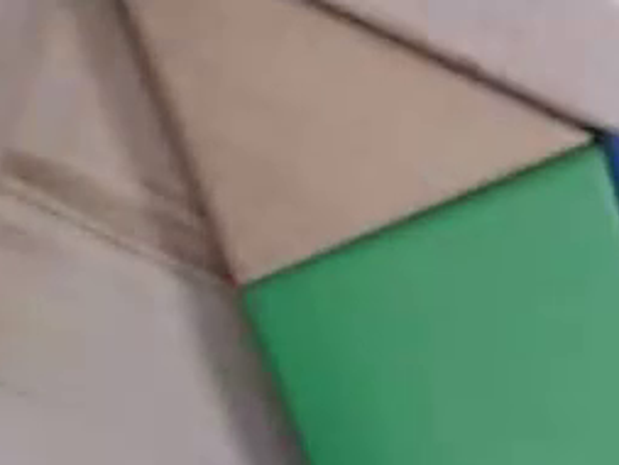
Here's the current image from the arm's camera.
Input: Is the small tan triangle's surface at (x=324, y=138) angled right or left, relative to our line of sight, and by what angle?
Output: left by 5°
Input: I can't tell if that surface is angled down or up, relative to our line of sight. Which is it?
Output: up
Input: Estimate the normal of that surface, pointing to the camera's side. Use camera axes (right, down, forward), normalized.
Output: x=-0.09, y=-0.10, z=-0.99
